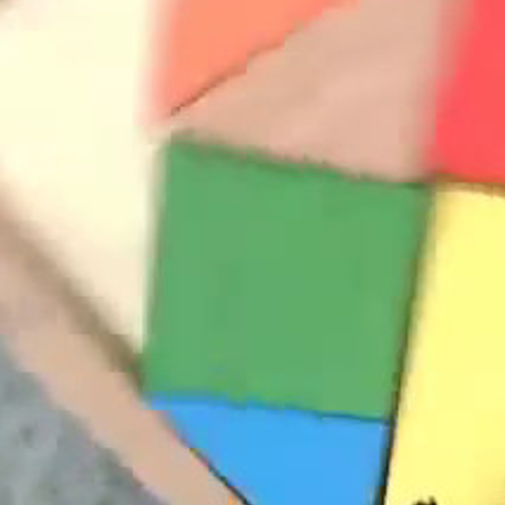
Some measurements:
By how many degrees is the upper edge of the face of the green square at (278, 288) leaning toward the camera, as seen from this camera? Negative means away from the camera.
23
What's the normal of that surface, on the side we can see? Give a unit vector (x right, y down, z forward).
x=-0.13, y=0.36, z=-0.92
